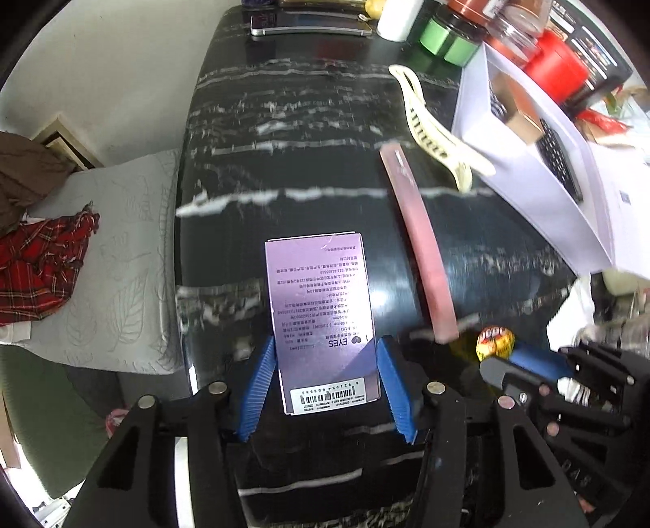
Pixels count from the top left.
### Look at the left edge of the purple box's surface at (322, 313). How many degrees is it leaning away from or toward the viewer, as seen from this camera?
Toward the viewer by 6 deg.

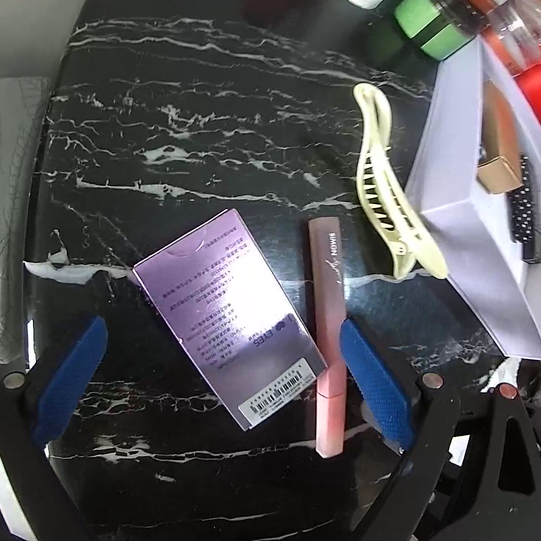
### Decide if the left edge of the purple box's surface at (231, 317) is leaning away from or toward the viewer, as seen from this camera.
Toward the viewer.

